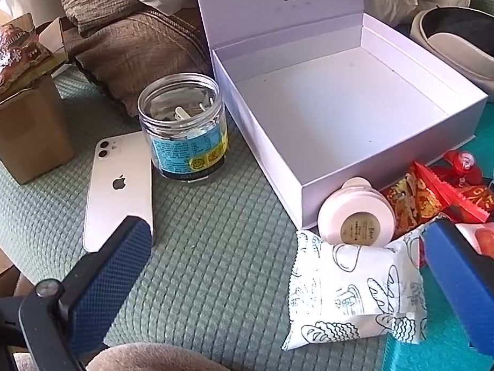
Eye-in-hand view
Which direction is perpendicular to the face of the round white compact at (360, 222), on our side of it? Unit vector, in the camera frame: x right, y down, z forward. (-0.14, 0.18, -0.97)
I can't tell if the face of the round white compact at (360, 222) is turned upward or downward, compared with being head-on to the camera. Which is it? Down
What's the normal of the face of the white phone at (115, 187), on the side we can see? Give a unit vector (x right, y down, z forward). (-0.10, -0.59, -0.80)
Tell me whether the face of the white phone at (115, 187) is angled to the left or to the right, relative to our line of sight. Left
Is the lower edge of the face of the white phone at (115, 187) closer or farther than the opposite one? Closer
